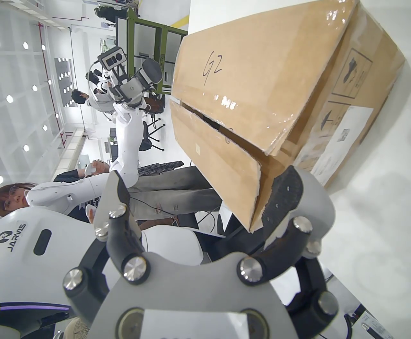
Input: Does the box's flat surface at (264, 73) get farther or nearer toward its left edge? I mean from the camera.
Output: Farther.
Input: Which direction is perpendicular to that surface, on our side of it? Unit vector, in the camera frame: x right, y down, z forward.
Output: [-0.84, 0.01, -0.54]
